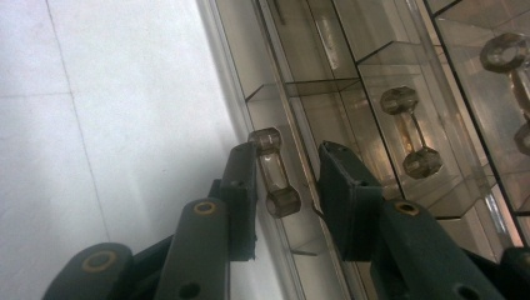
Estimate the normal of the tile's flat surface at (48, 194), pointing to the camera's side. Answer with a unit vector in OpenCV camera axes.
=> x=0.52, y=-0.24, z=-0.82
